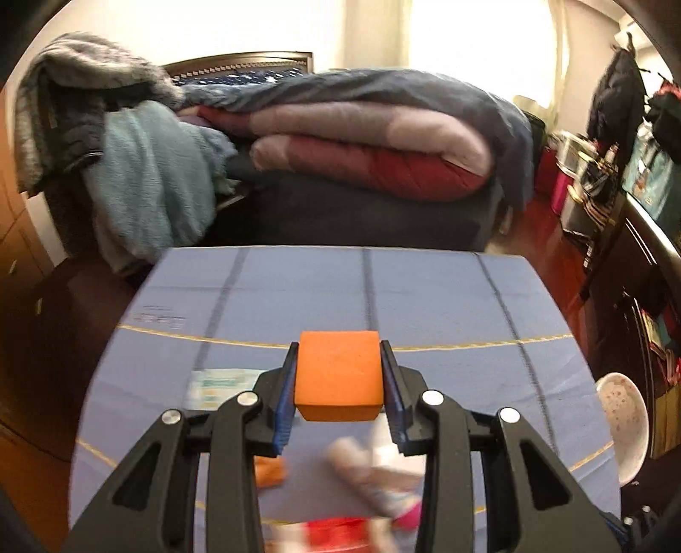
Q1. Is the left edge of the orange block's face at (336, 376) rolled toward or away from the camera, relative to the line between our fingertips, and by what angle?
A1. 4 degrees away

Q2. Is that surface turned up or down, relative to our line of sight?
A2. Up

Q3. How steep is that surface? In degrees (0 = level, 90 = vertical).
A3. 9 degrees

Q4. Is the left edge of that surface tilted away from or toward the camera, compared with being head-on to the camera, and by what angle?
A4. 4 degrees away

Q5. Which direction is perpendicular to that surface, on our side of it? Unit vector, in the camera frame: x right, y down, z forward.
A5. [-0.06, -0.64, -0.77]

